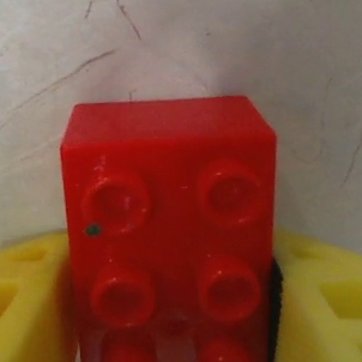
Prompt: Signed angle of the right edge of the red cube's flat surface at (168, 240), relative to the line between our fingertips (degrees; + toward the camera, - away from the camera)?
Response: -4

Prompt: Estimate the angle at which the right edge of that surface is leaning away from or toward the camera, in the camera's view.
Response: Away by 5 deg.

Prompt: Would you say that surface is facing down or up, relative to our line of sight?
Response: Down.

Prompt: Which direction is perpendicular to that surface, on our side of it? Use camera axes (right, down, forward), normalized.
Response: (0.09, 0.43, -0.90)

